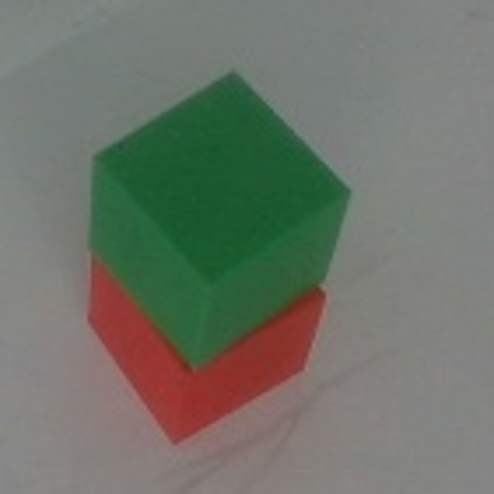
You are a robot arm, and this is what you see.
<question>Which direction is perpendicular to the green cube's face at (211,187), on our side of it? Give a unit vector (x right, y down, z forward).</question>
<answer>x=0.13, y=-0.37, z=-0.92</answer>
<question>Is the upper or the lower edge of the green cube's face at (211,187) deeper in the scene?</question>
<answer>the upper edge</answer>
